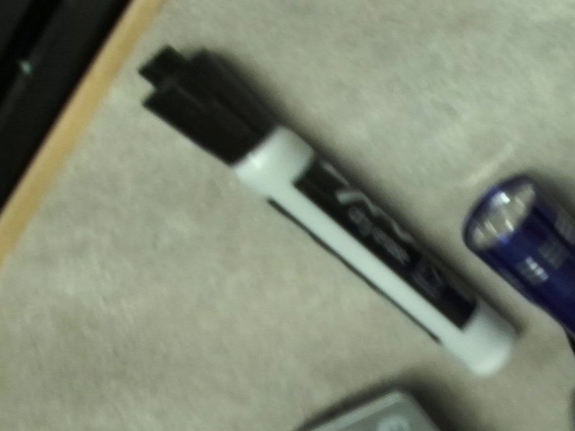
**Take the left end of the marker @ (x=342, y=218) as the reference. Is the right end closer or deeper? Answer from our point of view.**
deeper

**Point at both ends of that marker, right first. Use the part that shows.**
(x=505, y=361) and (x=156, y=55)

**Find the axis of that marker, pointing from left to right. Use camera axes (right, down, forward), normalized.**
x=0.72, y=0.65, z=0.24

